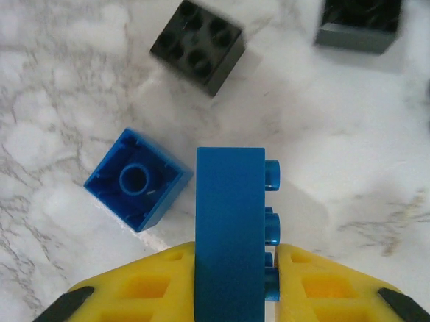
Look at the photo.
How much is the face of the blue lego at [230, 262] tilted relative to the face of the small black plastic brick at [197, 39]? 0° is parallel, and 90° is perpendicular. 6 degrees
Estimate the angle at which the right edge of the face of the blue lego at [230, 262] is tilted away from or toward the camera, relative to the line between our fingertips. 0 degrees
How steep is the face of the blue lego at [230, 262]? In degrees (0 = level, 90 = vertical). 6 degrees
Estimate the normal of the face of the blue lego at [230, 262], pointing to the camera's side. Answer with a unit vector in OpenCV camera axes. x=-0.09, y=-0.10, z=-0.99
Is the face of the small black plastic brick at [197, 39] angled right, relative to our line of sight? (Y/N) N
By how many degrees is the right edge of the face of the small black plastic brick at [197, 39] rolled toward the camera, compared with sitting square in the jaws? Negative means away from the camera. 6
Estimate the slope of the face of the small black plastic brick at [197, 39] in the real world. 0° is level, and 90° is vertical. 1 degree
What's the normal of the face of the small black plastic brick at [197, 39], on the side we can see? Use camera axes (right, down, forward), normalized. x=-0.19, y=-0.06, z=-0.98
